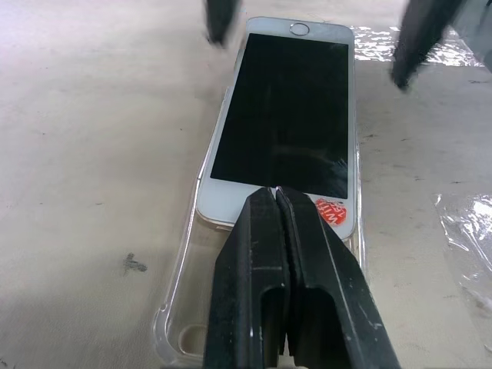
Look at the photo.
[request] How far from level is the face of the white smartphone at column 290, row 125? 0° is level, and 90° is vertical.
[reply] 6°.
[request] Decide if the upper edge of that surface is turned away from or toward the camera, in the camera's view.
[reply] Away.
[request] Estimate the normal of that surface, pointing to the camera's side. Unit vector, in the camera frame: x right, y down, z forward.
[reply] x=0.01, y=-0.50, z=-0.86
